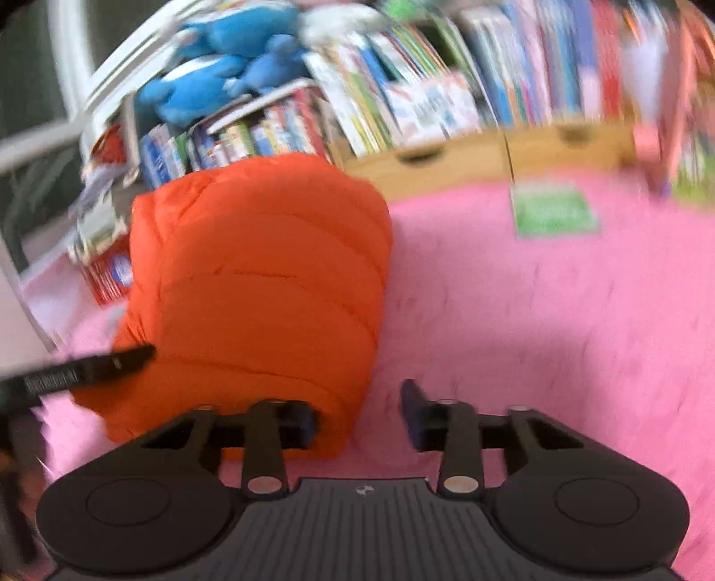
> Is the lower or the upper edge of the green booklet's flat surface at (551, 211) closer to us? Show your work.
Normal (right, down, forward): x=-0.32, y=-0.82, z=-0.48
Result: Lower.
